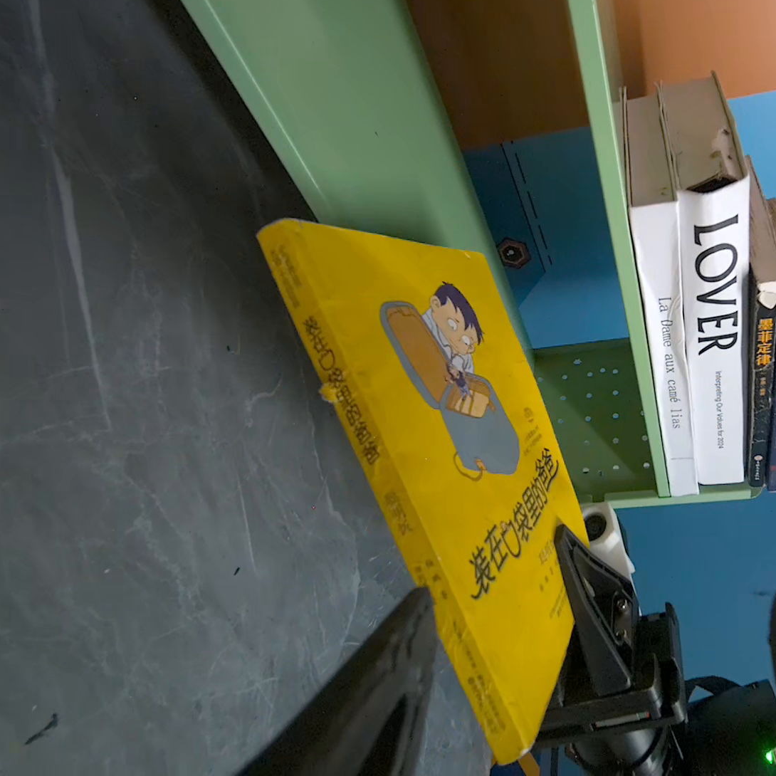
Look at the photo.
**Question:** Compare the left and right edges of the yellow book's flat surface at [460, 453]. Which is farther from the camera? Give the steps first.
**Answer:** Normal (right, down, forward): [0.72, -0.36, -0.59]
Result: Right.

